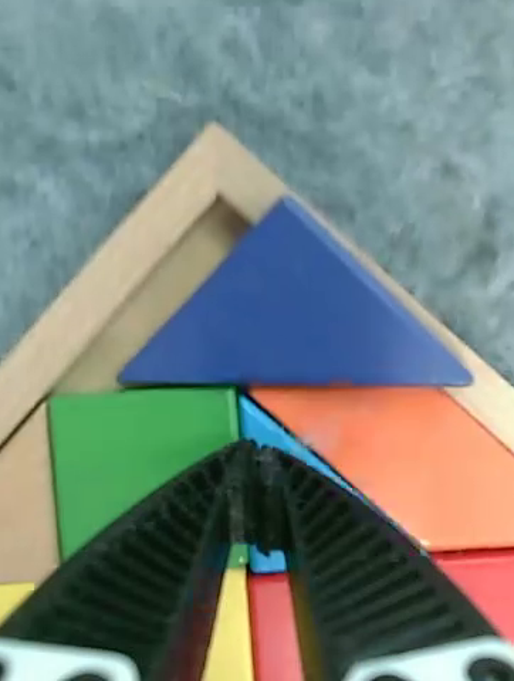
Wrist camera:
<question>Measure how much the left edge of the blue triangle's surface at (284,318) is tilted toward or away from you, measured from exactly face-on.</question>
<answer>away from me by 1°</answer>
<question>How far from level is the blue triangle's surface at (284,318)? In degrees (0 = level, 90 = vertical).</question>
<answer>3°</answer>
